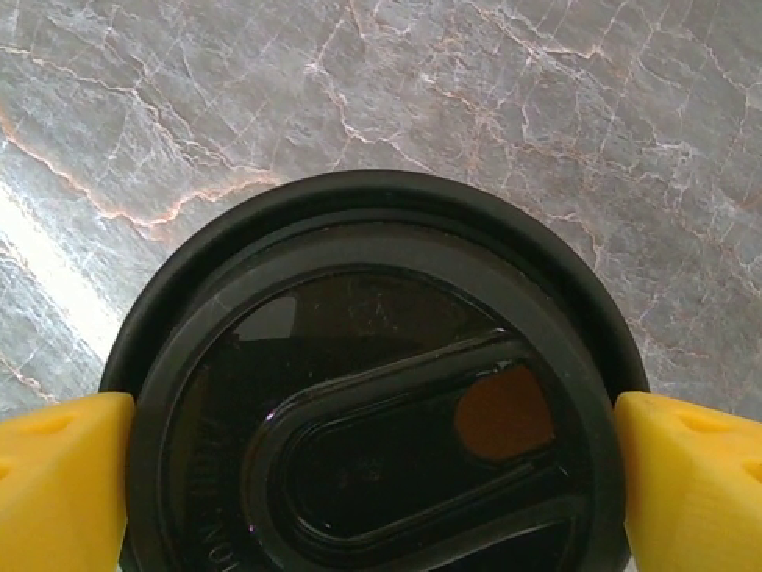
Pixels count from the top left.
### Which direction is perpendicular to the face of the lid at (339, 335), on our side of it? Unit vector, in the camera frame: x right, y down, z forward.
[0.05, 0.12, -0.99]

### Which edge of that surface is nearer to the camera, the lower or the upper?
upper

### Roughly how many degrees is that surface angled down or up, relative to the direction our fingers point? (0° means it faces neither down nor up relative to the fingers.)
28° up

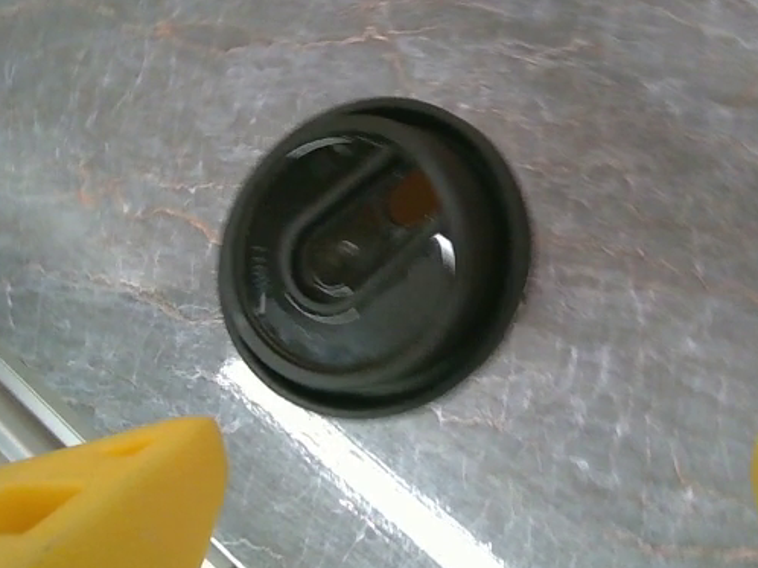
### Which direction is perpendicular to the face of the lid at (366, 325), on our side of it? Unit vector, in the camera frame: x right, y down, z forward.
[-0.40, -0.01, -0.92]

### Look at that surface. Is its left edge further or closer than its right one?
further

